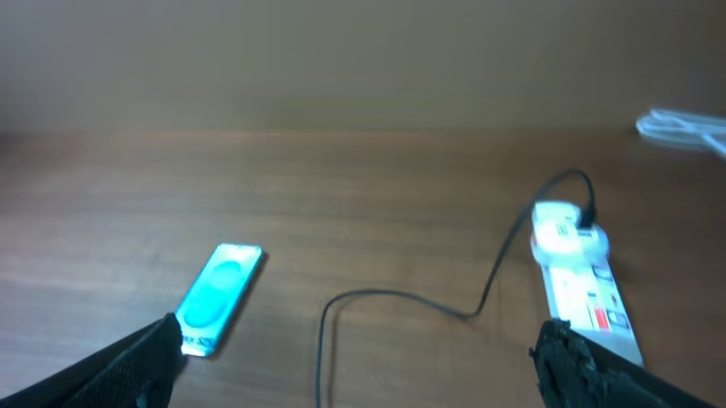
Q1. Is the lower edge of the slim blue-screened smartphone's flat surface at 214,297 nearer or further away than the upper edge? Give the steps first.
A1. Normal (right, down, forward): x=-0.11, y=-0.74, z=-0.67
Result: Nearer.

